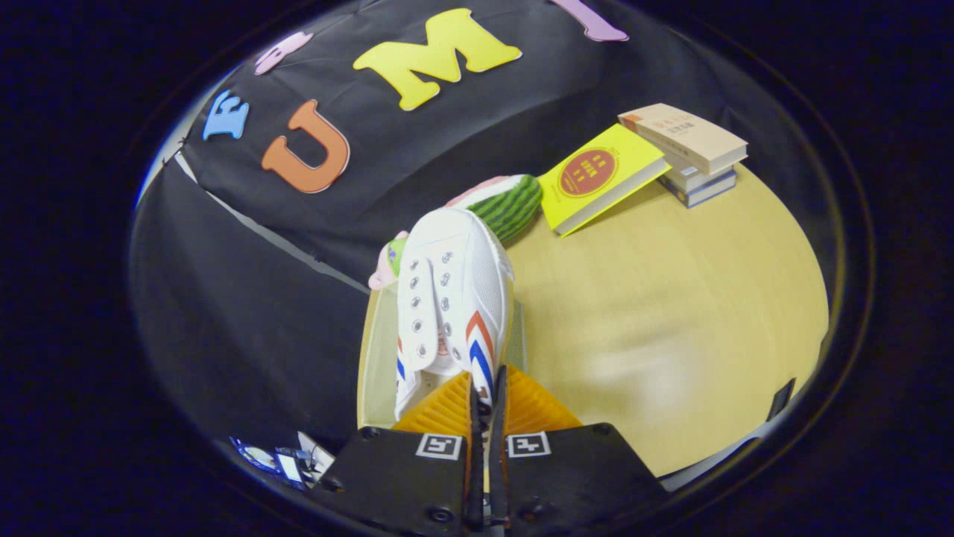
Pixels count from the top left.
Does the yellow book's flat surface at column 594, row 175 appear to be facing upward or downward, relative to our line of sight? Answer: Up
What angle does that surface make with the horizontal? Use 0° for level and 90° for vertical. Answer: 21°
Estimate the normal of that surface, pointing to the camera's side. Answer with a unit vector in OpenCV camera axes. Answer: (-0.79, -0.33, -0.51)
